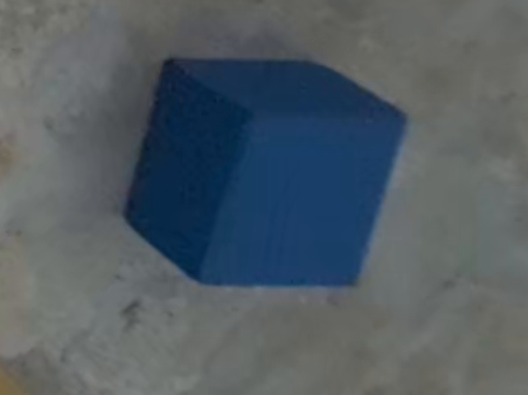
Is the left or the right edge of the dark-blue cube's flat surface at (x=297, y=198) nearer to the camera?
left
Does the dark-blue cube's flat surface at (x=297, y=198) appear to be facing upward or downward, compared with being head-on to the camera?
down
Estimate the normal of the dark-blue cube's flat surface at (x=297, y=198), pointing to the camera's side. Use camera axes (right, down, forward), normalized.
(0.67, 0.50, -0.55)
